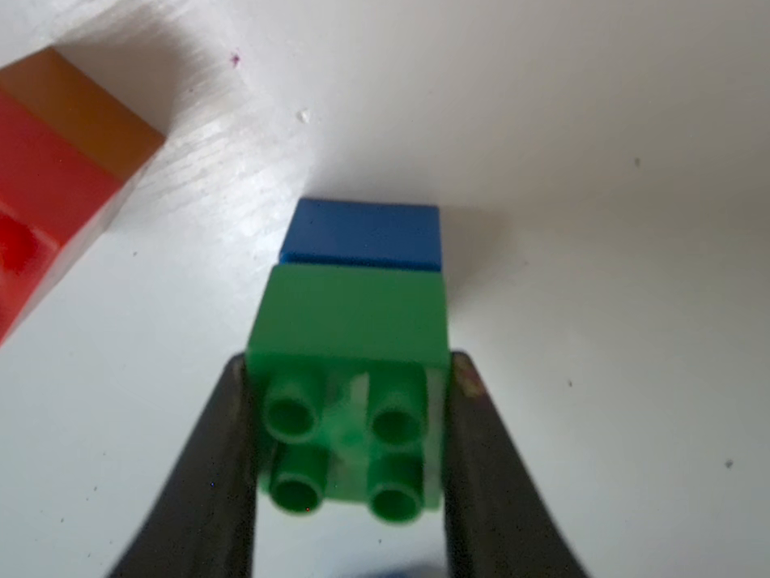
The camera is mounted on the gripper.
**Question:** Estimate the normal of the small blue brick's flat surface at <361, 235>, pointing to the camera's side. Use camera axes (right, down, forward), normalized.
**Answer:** (0.07, -0.78, -0.63)

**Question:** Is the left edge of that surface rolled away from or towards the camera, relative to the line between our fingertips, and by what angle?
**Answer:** Towards by 2 degrees

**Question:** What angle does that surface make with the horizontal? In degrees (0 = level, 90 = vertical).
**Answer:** 90 degrees

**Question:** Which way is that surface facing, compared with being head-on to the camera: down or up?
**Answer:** Up

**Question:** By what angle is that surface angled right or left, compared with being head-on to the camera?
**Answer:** Right by 5 degrees

